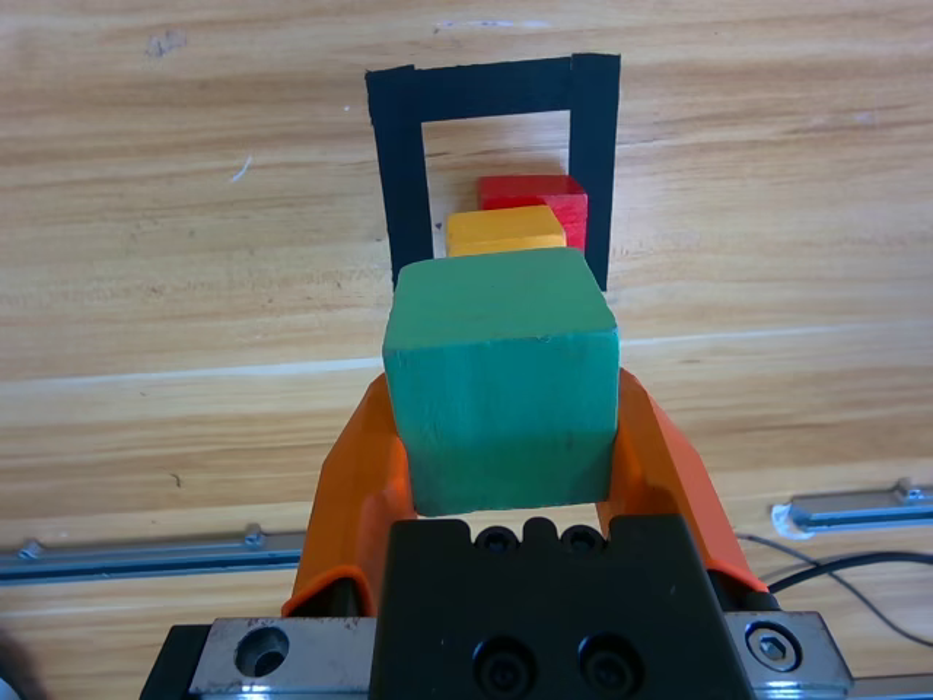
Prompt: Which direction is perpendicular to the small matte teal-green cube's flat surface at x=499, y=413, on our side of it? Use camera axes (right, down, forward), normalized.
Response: [0.01, 0.45, -0.89]

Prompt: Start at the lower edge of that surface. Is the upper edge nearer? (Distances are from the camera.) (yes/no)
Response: yes

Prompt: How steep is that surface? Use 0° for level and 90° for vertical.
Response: 2 degrees

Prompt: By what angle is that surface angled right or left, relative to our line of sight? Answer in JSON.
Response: {"direction": "right", "degrees": 4}

